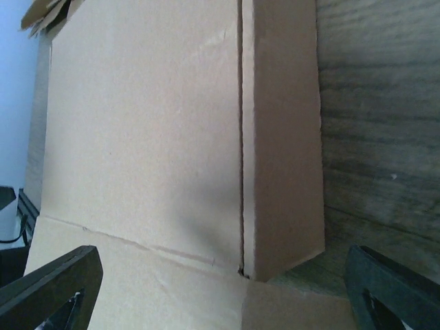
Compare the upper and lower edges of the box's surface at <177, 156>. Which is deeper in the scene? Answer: Upper
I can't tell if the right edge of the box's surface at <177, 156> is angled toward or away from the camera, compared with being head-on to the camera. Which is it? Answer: Toward
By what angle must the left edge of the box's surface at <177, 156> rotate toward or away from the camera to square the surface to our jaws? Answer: Turn it 42 degrees toward the camera
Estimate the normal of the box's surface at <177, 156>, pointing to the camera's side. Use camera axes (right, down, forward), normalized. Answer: x=-0.68, y=-0.07, z=-0.73
